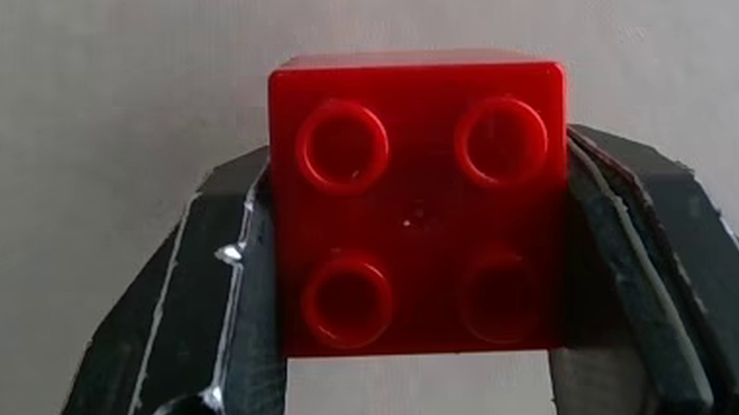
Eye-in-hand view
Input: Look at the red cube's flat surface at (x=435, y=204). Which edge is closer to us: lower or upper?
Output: the upper edge
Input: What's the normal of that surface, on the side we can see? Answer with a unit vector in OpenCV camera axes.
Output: [0.00, 0.22, -0.98]
